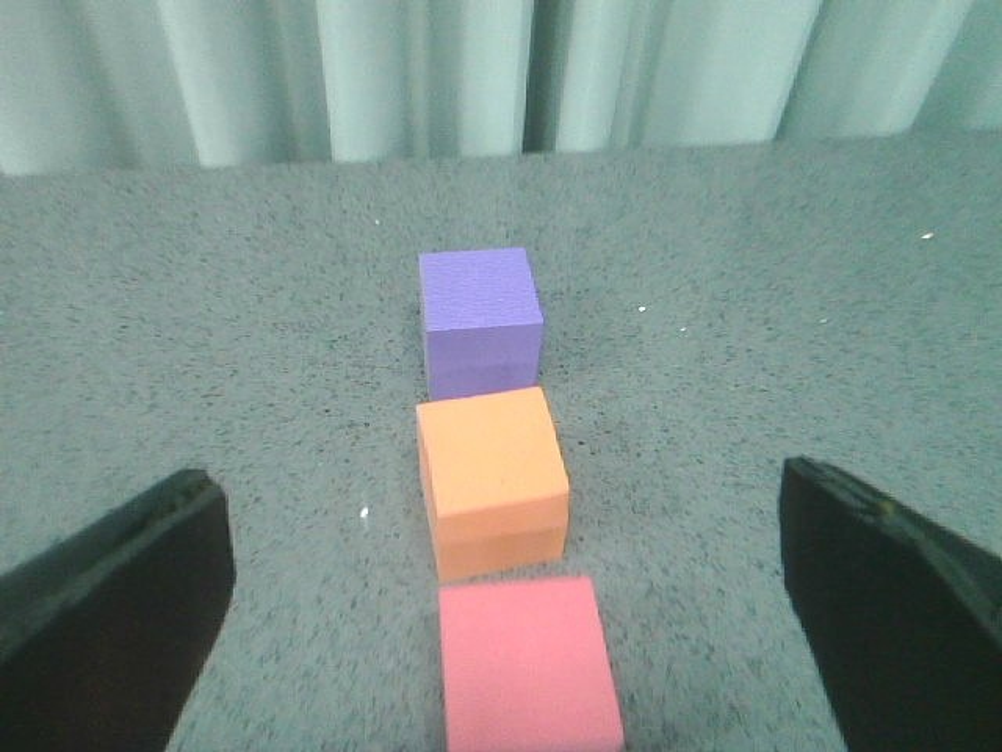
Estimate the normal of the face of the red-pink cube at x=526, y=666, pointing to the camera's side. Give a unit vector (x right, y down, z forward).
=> (0.03, -0.65, -0.76)
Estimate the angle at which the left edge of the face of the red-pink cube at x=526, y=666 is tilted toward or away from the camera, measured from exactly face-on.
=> 4° toward
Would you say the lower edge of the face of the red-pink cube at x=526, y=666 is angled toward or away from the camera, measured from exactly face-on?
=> Toward
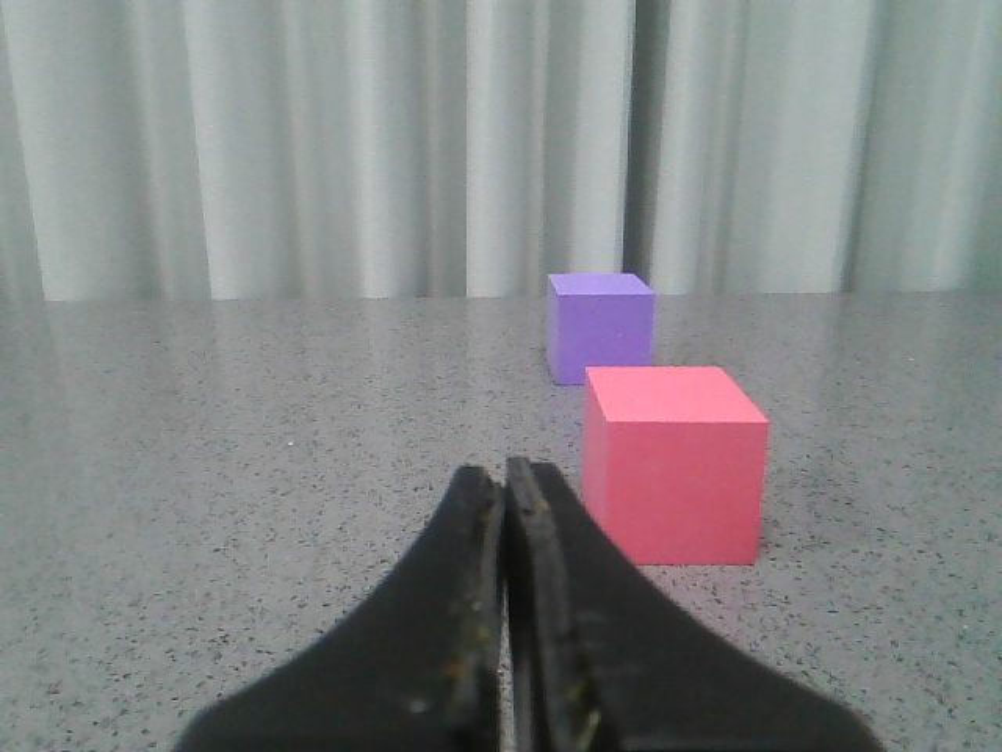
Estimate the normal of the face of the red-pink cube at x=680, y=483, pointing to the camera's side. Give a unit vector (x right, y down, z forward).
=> (-0.01, 0.38, -0.92)
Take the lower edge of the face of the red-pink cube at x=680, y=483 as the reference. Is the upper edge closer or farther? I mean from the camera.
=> Closer
